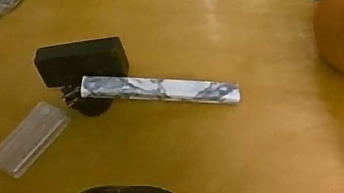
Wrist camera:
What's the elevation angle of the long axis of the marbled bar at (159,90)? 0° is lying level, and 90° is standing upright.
13°

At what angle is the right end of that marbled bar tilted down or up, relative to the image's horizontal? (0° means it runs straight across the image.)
down by 3°

